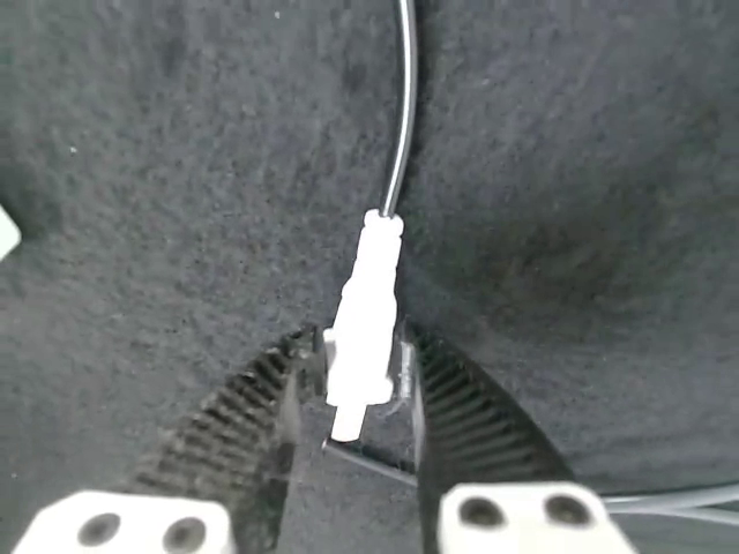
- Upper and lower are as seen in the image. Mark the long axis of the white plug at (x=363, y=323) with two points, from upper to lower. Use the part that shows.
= (x=381, y=211) and (x=344, y=442)
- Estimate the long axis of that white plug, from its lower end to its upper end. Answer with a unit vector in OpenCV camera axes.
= (0.16, -0.97, -0.18)
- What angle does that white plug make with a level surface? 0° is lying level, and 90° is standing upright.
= 21 deg
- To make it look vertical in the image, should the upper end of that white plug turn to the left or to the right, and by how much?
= turn it left by 9 deg
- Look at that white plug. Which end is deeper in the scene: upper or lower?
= lower
